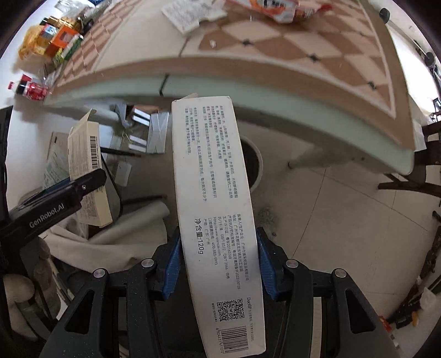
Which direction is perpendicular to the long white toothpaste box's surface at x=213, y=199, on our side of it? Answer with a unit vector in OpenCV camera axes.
[0.08, -0.25, -0.96]
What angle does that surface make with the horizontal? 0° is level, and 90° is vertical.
26°
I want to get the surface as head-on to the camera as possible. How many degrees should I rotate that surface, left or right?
Turn it 3° left
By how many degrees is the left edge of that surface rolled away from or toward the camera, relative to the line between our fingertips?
4° toward the camera
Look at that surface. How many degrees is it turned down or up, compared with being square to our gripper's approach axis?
27° up
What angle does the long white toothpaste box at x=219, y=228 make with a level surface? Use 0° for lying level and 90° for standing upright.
14°
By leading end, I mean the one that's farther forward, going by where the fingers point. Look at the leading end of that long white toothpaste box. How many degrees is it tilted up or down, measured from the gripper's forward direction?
65° up
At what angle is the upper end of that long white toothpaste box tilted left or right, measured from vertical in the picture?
8° left
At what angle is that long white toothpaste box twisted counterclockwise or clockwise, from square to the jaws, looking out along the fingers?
9° counterclockwise
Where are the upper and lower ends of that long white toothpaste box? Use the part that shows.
x=202, y=95 and x=238, y=357
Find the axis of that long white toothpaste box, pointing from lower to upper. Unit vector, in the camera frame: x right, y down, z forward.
[-0.14, -0.97, 0.22]
